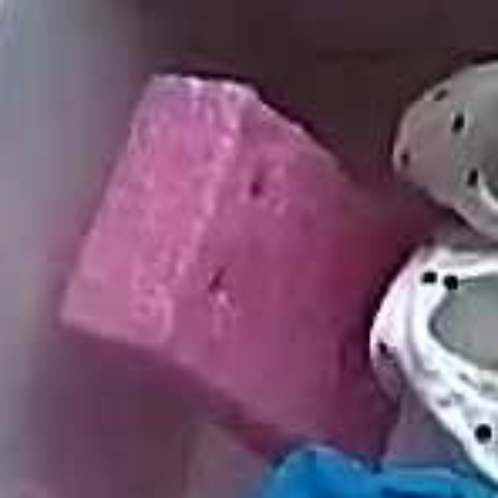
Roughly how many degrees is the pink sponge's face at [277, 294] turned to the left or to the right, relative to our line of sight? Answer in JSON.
{"direction": "right", "degrees": 51}
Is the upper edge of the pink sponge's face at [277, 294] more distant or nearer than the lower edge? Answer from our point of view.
Nearer.
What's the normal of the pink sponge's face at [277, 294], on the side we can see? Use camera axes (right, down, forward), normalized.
[0.76, 0.10, -0.64]
